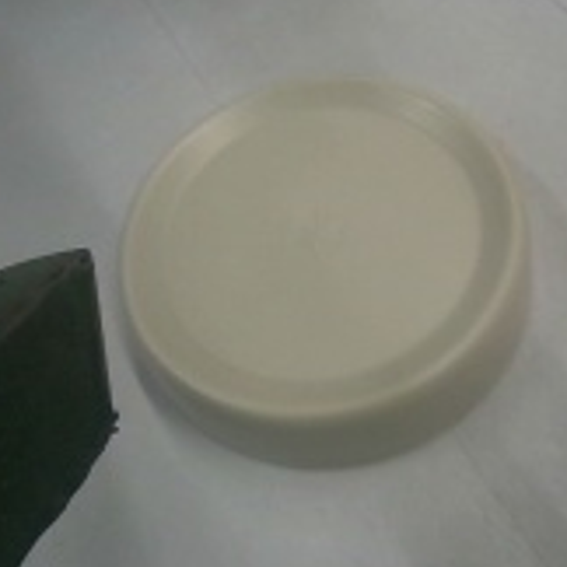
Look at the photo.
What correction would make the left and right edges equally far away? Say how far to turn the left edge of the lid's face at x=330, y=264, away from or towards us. turn it 11° towards us
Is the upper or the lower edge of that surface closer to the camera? the lower edge
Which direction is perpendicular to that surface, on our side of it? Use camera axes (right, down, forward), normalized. (-0.21, -0.48, -0.85)
